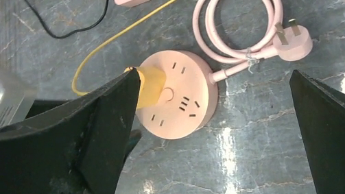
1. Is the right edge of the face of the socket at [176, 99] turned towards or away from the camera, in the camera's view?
towards
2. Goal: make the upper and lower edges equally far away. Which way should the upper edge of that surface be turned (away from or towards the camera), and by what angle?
turn it 8° away from the camera
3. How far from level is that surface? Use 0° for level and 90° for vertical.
0°
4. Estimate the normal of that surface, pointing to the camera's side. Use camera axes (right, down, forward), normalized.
(-0.50, 0.12, -0.86)
